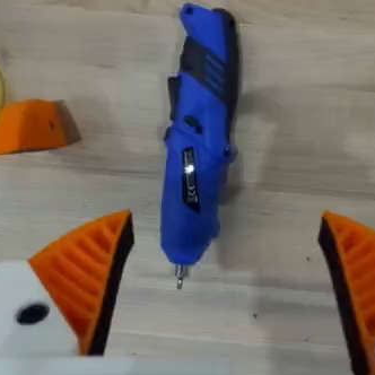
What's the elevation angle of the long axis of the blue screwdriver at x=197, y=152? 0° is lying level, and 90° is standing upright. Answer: 3 deg
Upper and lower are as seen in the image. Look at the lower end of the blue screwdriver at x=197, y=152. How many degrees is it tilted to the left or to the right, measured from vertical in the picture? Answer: To the left by 7 deg
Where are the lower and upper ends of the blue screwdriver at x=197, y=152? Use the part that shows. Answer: x=181, y=288 and x=215, y=7
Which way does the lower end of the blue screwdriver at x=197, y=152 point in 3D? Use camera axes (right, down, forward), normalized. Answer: [-0.12, 0.99, 0.10]
